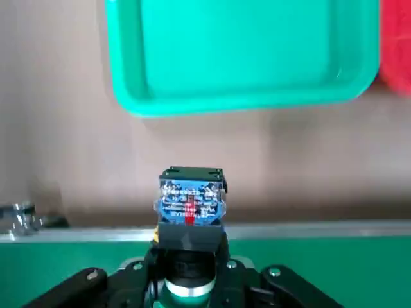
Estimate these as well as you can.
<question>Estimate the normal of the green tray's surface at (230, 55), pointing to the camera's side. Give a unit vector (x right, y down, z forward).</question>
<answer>(-0.15, 0.07, -0.99)</answer>
